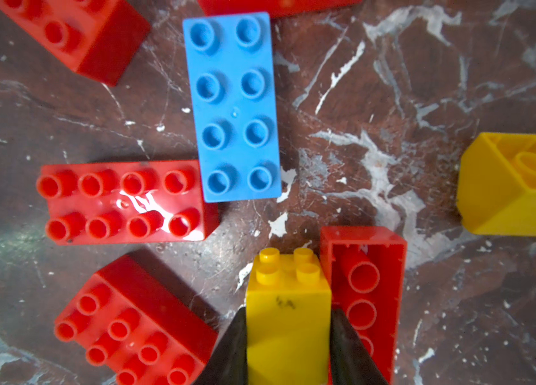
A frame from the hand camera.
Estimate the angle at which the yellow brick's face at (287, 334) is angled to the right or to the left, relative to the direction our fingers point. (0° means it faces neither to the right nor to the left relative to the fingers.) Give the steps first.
Normal (right, down, forward): x=-0.04, y=0.13, z=-0.99
Fingers: x=0.07, y=-0.44, z=0.89
Result: to the right by 2 deg

